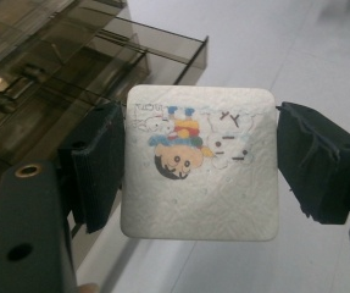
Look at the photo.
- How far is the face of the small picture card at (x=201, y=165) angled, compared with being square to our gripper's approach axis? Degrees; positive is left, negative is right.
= 2
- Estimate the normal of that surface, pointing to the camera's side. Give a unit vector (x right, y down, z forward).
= x=-0.06, y=-0.11, z=-0.99
